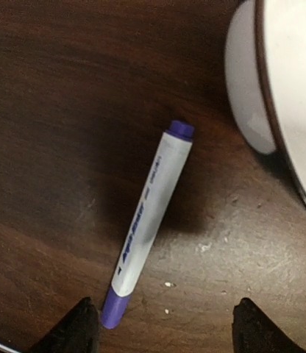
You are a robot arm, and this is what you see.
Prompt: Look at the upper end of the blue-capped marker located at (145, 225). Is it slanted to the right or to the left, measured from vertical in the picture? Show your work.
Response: Ends: upper (183, 122); lower (107, 328)
Result: to the right

